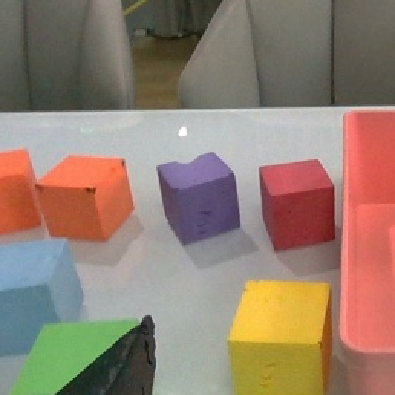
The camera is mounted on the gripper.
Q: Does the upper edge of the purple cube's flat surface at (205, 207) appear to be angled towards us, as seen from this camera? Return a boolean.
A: True
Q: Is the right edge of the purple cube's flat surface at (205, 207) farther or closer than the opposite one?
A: Farther.
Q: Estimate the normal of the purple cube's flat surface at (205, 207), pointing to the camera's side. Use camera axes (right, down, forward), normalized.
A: x=0.34, y=0.46, z=-0.82
